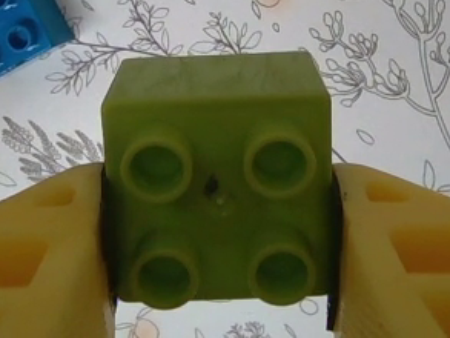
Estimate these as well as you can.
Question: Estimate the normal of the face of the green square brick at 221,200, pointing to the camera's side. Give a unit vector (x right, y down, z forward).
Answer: [0.00, 0.39, -0.92]

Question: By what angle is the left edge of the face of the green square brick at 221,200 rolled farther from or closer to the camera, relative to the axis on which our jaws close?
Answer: Farther by 1 degree.

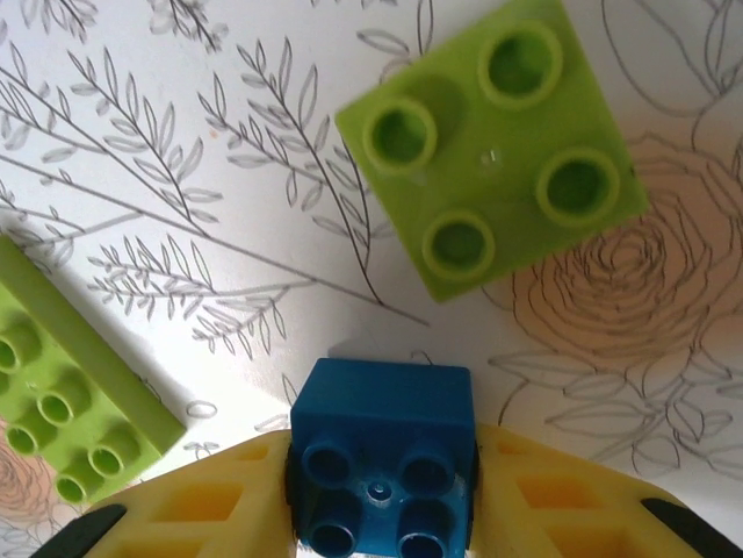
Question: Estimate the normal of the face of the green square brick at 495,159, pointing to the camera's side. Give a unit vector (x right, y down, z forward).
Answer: [-0.24, 0.27, -0.93]

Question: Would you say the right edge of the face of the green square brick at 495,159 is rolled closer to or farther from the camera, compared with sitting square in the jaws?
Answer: Closer.

